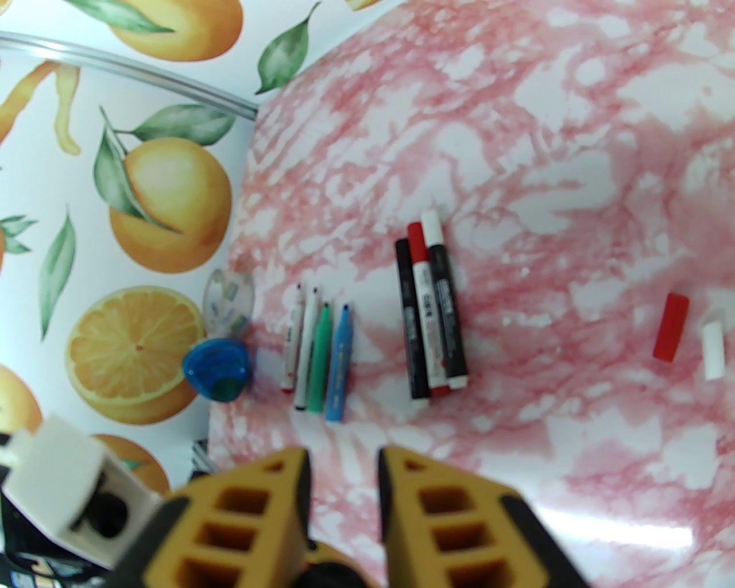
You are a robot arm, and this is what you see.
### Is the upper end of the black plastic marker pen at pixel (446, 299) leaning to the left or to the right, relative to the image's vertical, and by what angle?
10° left

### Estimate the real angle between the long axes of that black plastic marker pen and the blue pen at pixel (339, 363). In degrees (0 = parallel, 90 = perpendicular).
19°

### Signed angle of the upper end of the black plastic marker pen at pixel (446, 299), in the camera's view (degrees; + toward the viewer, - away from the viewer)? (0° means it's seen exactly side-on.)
-18

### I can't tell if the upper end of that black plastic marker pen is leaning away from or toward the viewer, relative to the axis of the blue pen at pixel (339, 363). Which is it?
Away

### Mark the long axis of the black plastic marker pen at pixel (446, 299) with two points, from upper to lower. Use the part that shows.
(429, 210) and (459, 388)

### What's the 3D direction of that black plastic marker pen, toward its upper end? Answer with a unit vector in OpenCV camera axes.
[-0.10, -0.94, 0.34]

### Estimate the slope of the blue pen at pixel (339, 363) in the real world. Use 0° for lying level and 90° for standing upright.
0°

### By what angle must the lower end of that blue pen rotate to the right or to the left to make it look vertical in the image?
Turn it 7° right

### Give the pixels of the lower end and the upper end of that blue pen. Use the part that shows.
(332, 421) and (347, 304)

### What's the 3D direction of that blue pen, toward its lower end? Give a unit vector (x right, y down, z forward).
[-0.12, 0.99, -0.10]

